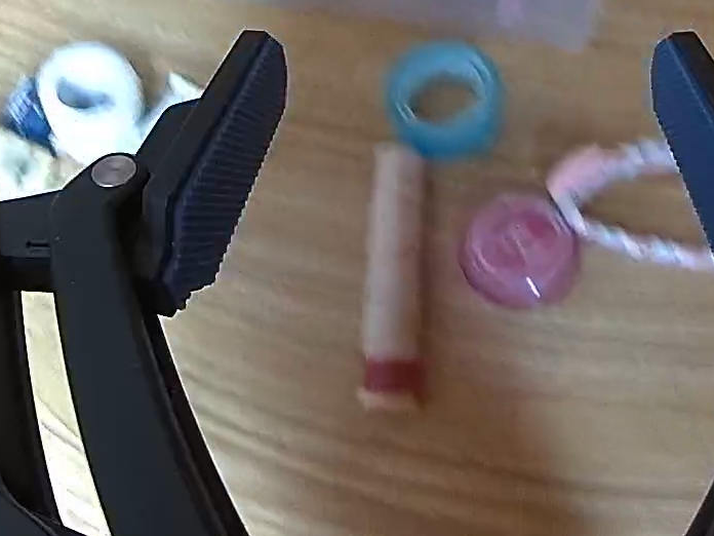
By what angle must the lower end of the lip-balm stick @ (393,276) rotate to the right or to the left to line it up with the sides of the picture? Turn it right by 1°.
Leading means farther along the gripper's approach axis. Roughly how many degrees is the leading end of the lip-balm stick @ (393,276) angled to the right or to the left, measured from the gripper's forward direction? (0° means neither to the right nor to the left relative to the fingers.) Left by 2°.
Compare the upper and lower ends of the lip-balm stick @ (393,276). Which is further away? Upper.
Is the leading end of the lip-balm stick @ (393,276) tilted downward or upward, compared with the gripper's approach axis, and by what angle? Up by 24°.
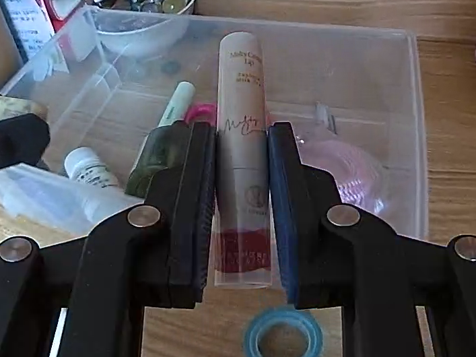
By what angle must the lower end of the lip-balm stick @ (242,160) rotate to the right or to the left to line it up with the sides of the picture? Turn it left by 1°.
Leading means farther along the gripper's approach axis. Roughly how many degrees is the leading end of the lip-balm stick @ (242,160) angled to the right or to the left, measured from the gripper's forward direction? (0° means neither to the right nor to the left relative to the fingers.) 0°.
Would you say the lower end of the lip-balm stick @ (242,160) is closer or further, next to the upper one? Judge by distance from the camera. Closer.
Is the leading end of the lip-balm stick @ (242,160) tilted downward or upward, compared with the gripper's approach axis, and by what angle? Up by 34°.
